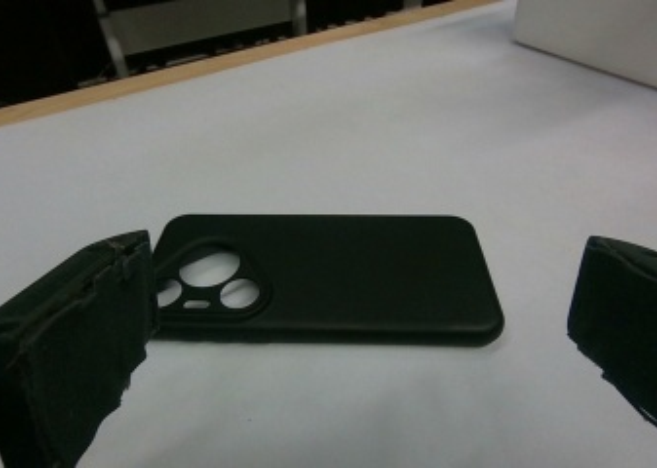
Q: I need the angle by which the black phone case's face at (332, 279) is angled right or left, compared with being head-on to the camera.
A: 1 degree left
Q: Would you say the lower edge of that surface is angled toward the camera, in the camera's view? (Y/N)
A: Y
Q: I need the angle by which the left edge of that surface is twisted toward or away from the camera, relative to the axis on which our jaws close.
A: 1 degree away
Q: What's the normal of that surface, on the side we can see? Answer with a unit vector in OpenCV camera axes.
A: (-0.02, -0.74, -0.67)
